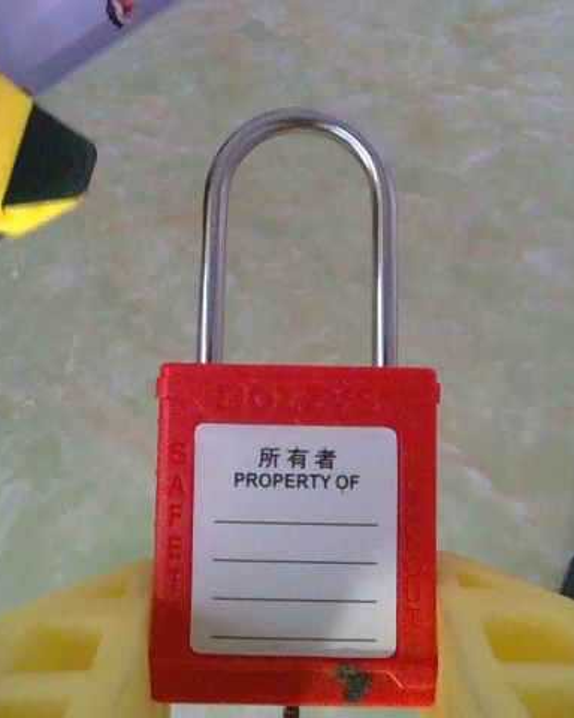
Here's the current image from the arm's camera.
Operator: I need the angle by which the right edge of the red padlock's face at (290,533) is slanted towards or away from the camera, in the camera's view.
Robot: 1° away
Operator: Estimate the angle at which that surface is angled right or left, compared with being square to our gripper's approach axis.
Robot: 2° right
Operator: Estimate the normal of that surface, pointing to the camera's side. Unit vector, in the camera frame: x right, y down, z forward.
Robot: (0.02, -0.12, -0.99)
